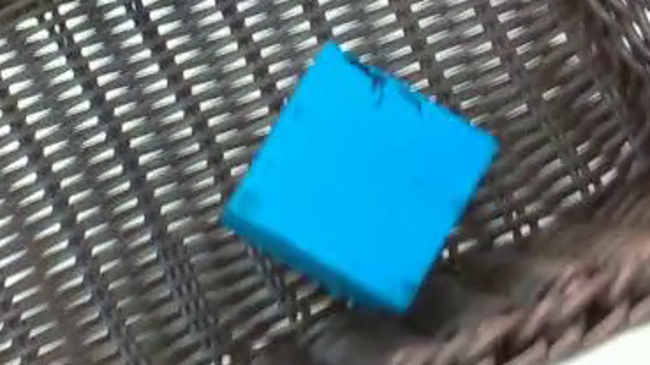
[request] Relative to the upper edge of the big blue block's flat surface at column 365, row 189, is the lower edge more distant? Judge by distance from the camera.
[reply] Nope.
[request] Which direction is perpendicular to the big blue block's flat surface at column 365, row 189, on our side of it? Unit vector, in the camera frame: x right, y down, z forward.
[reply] [0.14, -0.17, -0.98]
